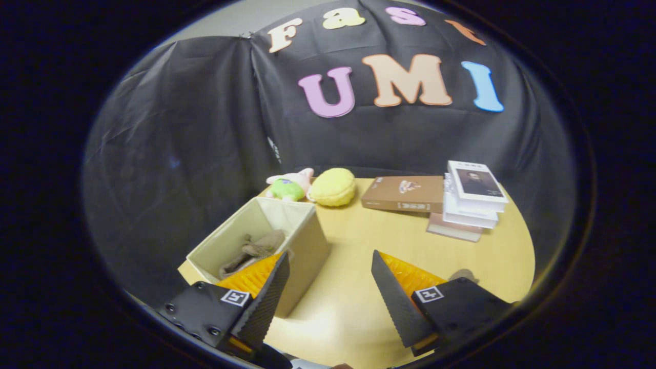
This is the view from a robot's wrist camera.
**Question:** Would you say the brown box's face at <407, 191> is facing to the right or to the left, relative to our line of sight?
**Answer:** Left

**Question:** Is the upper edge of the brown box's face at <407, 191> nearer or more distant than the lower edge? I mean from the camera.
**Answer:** More distant

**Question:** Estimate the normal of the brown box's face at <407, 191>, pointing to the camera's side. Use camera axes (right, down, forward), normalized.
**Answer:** [-0.33, -0.85, -0.42]

